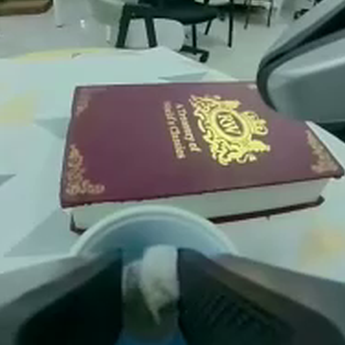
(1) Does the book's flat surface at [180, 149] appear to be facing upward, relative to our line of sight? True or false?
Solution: true
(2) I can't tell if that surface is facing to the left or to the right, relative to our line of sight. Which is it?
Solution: to the right
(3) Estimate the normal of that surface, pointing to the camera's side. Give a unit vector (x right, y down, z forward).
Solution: (0.12, -0.67, -0.73)
